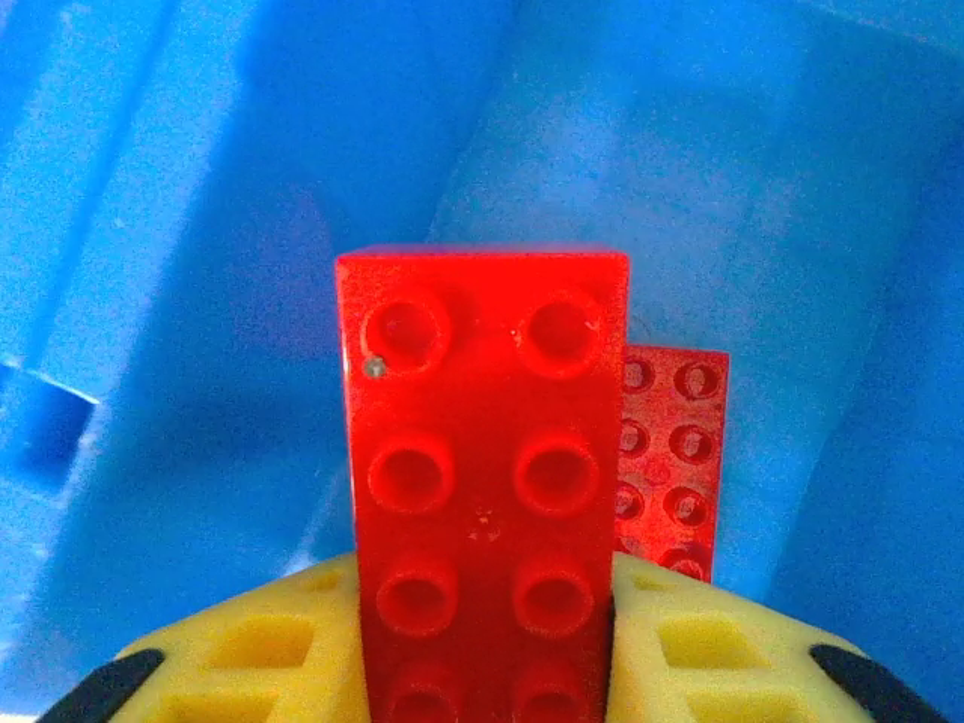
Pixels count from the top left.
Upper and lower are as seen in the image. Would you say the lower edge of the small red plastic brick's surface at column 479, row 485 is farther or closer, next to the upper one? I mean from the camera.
Farther.
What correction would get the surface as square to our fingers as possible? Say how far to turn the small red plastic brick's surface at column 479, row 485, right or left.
Turn it left by 1°.
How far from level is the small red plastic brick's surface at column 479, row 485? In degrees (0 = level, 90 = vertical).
14°.
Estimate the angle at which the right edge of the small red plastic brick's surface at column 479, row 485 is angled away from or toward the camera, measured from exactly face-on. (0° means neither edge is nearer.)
Away by 1°.
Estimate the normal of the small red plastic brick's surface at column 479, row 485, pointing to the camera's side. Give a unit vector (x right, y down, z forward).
x=0.01, y=0.19, z=-0.98
